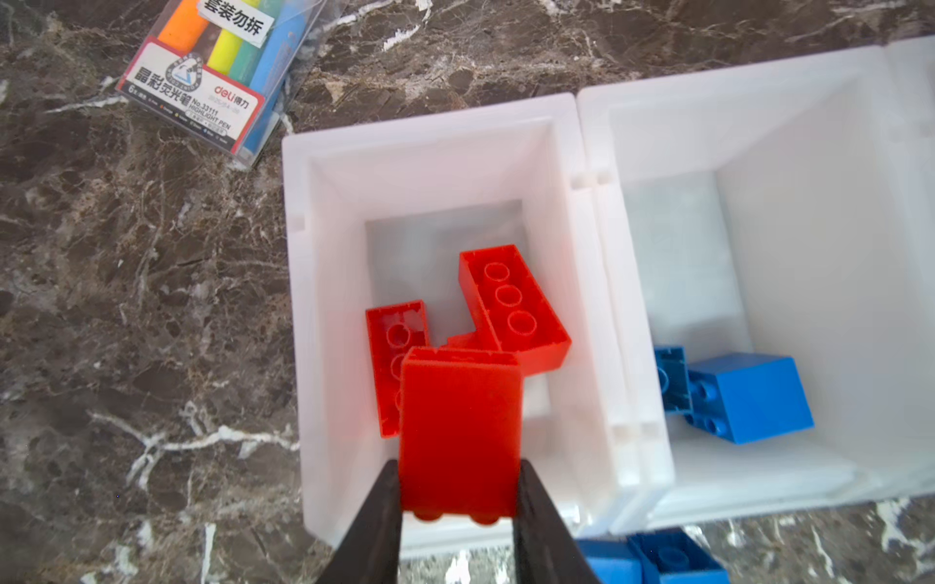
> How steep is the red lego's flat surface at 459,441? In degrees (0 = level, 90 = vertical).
10°
